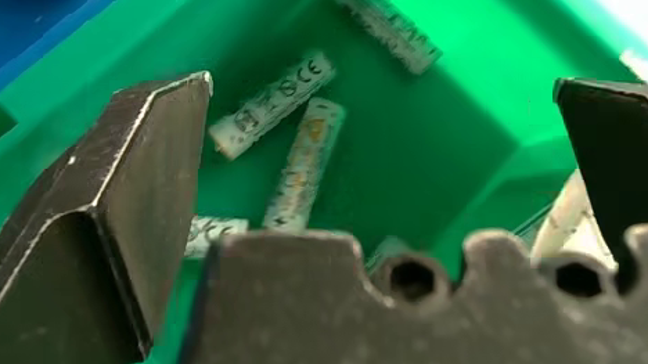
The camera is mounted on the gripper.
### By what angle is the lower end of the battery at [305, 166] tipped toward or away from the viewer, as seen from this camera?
toward by 7°

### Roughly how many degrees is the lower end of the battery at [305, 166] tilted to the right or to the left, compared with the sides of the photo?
left by 20°

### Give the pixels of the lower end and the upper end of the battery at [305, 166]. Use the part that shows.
[281, 233] and [328, 101]

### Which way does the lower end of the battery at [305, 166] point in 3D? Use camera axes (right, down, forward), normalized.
[-0.32, 0.94, -0.10]

